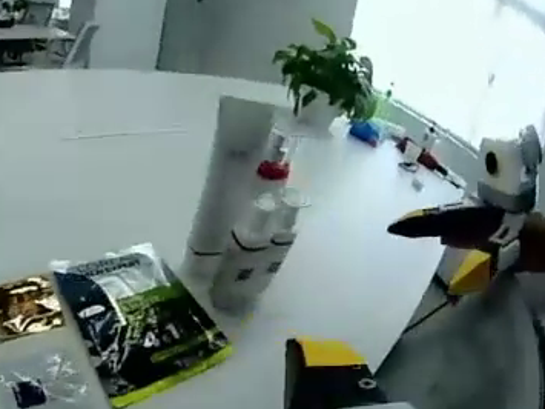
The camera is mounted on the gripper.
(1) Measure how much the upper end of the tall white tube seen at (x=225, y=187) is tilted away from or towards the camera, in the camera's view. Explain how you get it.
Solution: Ends: upper (x=252, y=99); lower (x=192, y=274)
Axis, lower to upper (right, down, forward): [0.37, -0.84, -0.40]
Result: 26 degrees towards the camera
